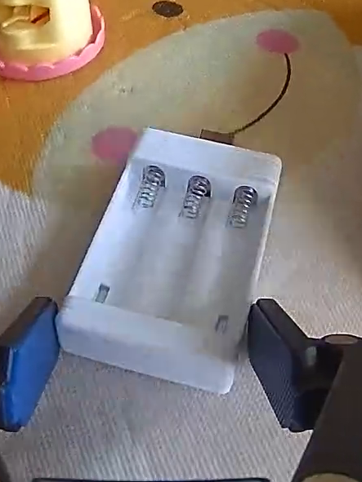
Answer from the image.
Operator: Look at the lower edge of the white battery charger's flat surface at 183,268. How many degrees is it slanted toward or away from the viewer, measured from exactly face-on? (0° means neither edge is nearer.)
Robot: 31 degrees toward
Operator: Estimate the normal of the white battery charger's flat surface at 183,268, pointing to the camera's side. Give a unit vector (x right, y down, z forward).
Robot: [0.00, -0.55, -0.83]
